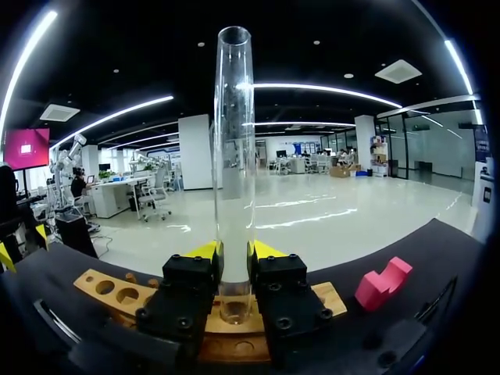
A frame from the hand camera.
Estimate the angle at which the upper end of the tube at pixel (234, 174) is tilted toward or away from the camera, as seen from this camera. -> 3° toward.
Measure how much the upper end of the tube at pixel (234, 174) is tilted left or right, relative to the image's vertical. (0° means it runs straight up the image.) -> 0°.
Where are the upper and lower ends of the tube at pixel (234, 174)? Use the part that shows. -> (236, 26) and (235, 323)
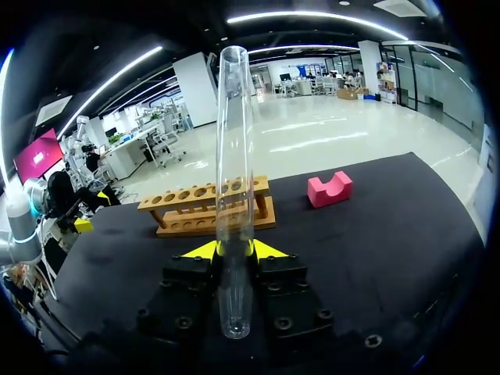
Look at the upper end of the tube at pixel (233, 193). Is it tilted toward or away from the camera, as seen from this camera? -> Away.
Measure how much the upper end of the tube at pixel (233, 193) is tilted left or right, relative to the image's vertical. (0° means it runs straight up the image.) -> 2° left.
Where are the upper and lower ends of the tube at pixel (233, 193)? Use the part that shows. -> (231, 46) and (240, 338)
